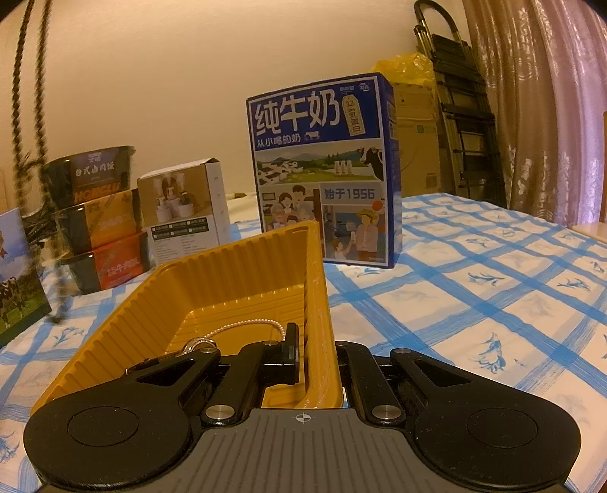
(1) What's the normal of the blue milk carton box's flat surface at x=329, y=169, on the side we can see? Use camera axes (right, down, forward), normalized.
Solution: [-0.46, 0.31, -0.83]
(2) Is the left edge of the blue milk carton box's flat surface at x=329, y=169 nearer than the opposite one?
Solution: no
